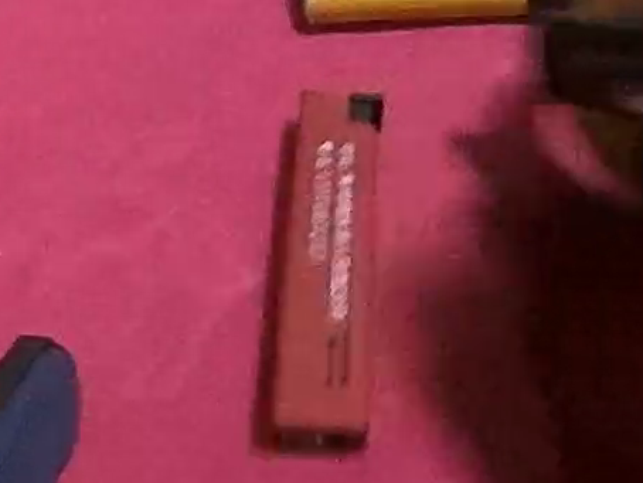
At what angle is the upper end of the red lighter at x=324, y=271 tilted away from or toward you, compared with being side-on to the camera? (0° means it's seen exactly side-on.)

32 deg away

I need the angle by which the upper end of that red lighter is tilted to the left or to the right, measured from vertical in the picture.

5 deg right

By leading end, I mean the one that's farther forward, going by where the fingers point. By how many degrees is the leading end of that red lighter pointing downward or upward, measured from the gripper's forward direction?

34 deg up

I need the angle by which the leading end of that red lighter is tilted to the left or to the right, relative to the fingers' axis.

2 deg right

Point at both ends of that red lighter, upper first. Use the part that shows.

x=342, y=90 and x=309, y=452

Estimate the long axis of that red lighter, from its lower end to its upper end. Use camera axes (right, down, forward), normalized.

[0.08, -0.84, 0.54]

